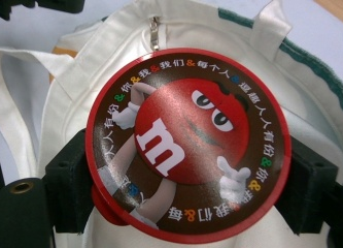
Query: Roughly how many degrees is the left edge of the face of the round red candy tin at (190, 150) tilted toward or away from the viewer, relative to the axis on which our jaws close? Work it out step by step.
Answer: Normal (right, down, forward): [0.05, -0.34, -0.94]
Line between the fingertips: [1.00, 0.01, 0.06]
Result: 0 deg.
